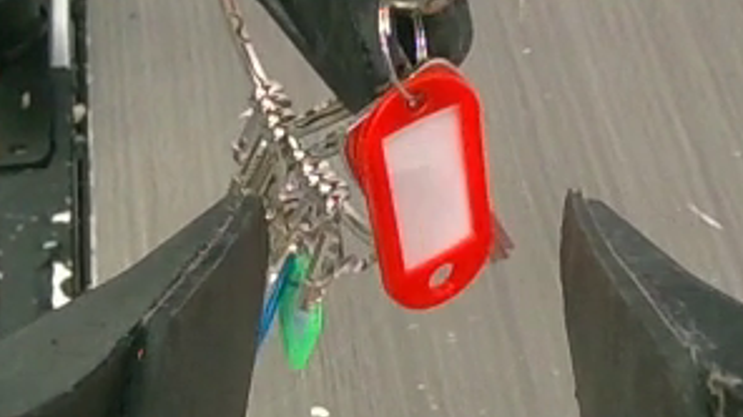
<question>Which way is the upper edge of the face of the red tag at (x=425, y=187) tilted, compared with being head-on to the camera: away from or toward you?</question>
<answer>toward me</answer>
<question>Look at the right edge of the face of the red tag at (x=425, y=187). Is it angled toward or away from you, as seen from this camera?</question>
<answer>away from me</answer>
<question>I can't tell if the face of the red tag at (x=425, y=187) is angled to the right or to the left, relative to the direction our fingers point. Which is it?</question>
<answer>to the right</answer>
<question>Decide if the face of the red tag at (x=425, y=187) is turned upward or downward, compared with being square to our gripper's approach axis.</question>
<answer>upward</answer>
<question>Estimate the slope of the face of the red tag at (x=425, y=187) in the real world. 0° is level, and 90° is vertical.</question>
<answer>55°</answer>
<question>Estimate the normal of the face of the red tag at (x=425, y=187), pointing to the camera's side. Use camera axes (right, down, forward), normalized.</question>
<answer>(0.51, 0.39, -0.77)</answer>
